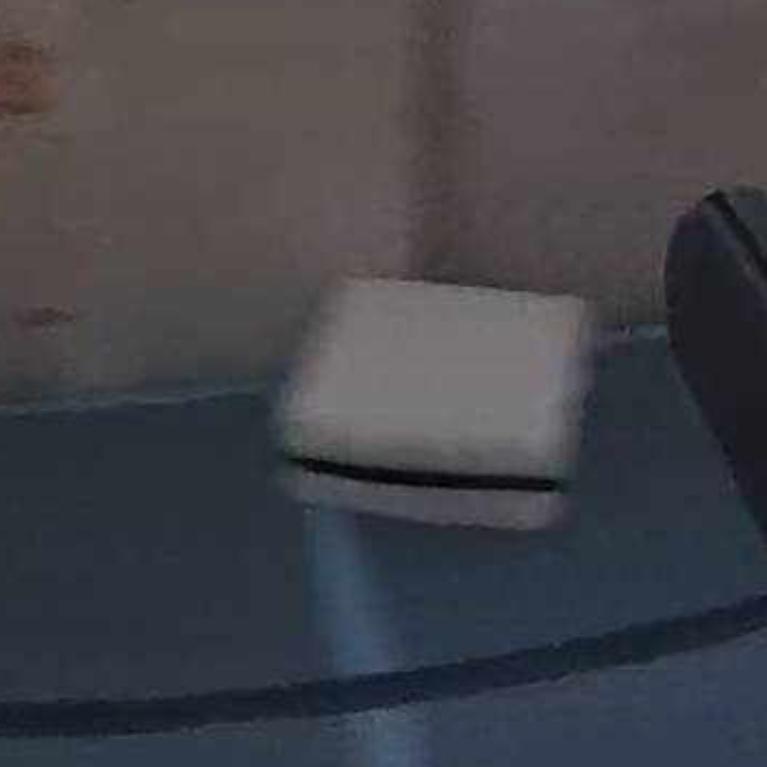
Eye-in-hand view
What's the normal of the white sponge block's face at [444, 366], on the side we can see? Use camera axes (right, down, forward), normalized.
[-0.02, -0.74, -0.67]
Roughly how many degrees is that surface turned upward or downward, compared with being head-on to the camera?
upward by 49 degrees
